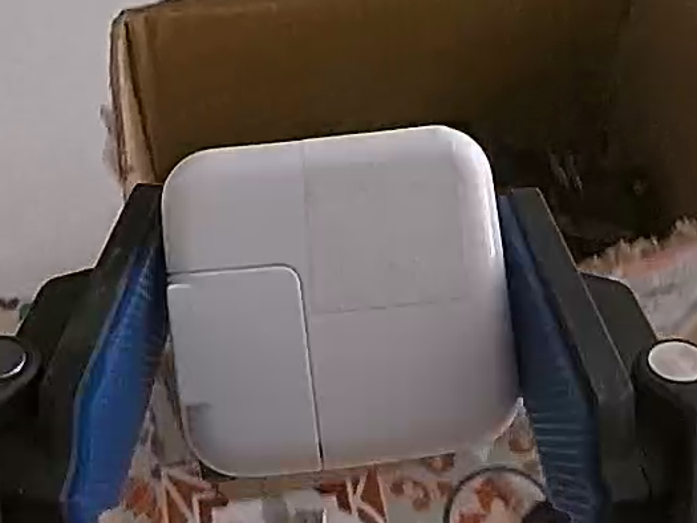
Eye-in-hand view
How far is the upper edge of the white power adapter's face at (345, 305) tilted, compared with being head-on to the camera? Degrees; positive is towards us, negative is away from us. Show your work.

Normal (right, down, forward): (0.06, 0.01, -1.00)
Result: 4

